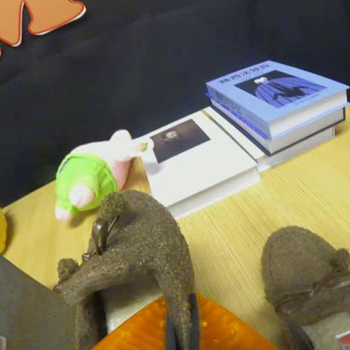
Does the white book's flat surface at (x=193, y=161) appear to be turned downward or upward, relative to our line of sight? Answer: Up
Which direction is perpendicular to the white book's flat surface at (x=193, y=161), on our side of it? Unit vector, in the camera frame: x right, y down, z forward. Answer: (-0.36, -0.73, -0.59)
